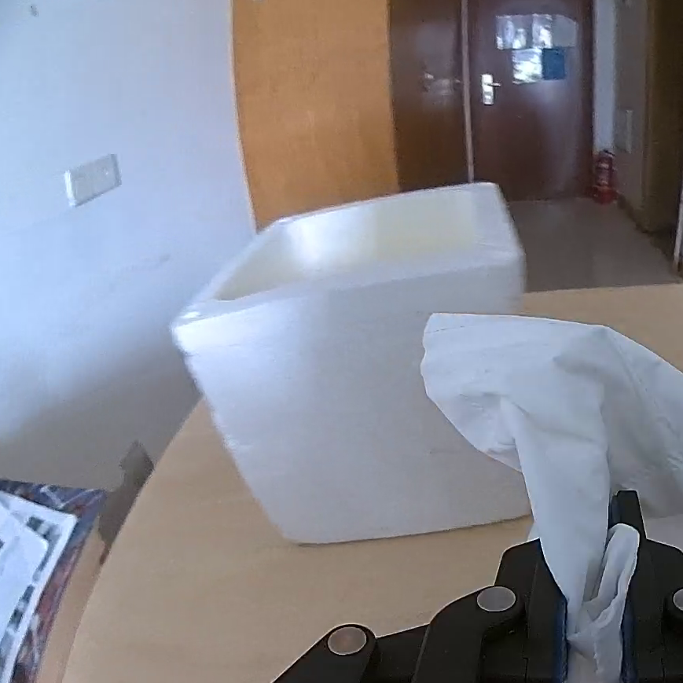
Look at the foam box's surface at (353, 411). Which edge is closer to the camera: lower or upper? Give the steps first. Normal (right, down, forward): x=-0.18, y=0.48, z=-0.86
Result: Upper.
